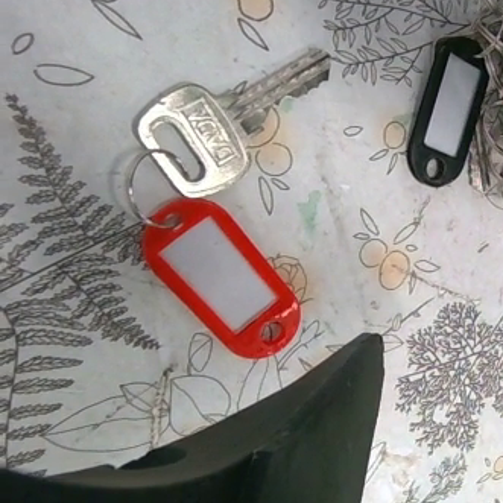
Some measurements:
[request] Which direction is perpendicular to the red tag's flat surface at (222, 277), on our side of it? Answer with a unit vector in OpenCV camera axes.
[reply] x=0.33, y=0.19, z=-0.92
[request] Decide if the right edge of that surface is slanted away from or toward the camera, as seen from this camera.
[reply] away from the camera
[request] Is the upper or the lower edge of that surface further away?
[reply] the lower edge
